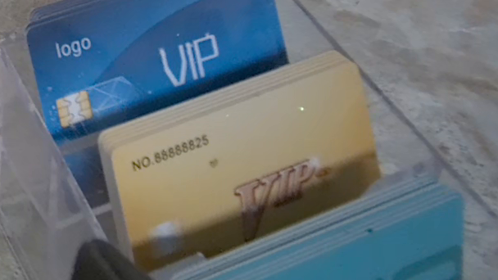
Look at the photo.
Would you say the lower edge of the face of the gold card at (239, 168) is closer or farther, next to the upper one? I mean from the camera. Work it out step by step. Normal (right, down, forward): x=0.73, y=0.17, z=-0.66
Result: Farther.
